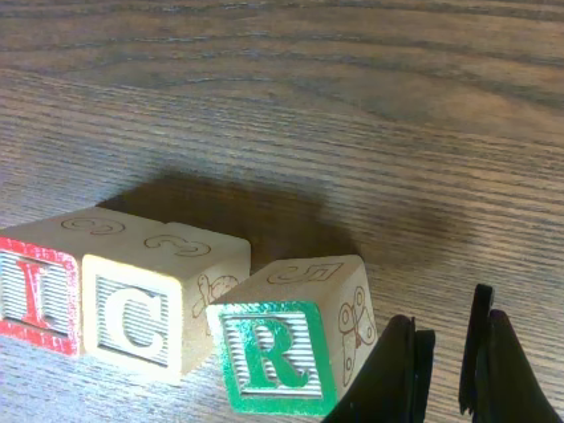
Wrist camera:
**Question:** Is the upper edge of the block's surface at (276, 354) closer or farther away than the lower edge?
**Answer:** closer

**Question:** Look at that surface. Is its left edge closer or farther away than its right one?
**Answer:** farther away

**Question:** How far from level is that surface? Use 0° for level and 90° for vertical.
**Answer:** 2 deg

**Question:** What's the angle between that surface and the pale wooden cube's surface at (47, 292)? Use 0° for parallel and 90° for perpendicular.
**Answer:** 2 deg

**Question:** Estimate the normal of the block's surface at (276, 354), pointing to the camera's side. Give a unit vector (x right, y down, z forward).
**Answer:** (-0.45, 0.24, -0.86)

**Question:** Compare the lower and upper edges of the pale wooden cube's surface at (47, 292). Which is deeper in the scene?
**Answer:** the lower edge

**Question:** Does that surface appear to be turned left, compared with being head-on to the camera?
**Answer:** yes

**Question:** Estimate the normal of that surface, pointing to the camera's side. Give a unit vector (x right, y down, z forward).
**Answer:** (-0.48, 0.27, -0.84)

